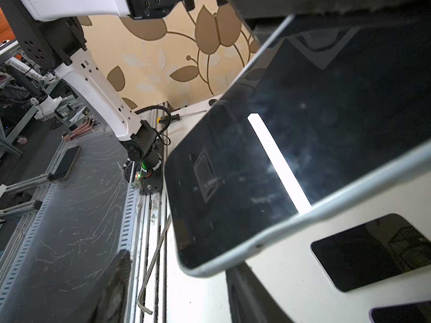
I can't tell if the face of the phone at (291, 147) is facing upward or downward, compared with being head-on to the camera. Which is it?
Up.
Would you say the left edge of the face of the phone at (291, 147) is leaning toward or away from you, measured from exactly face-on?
Away.
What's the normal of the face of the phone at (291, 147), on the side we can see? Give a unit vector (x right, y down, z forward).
(-0.64, -0.36, -0.68)
